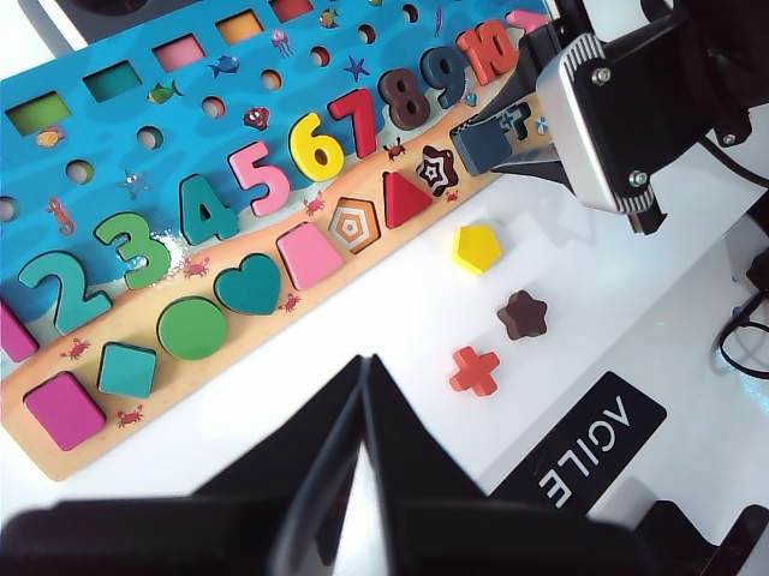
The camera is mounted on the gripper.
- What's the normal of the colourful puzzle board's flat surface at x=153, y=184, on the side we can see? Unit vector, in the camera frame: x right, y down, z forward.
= [0.44, -0.05, -0.90]
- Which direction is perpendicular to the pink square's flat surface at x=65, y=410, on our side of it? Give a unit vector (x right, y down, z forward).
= [0.41, 0.04, -0.91]
